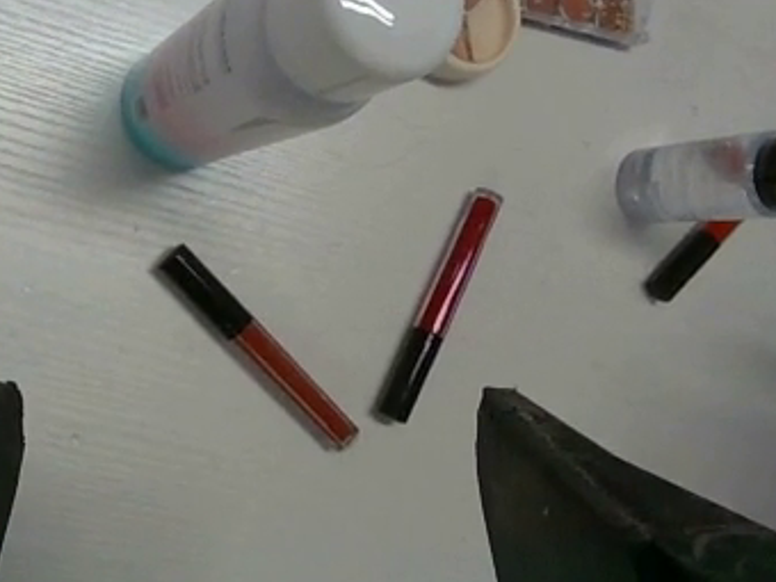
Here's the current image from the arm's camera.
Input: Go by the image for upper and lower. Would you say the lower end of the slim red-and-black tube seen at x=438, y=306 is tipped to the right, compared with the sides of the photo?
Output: No
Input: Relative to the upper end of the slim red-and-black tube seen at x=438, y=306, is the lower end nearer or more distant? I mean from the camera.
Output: Nearer
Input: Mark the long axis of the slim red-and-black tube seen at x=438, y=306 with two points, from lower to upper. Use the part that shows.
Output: x=388, y=420 and x=489, y=191
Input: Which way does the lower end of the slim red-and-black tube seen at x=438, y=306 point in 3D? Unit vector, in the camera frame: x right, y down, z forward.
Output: x=-0.40, y=0.89, z=-0.23
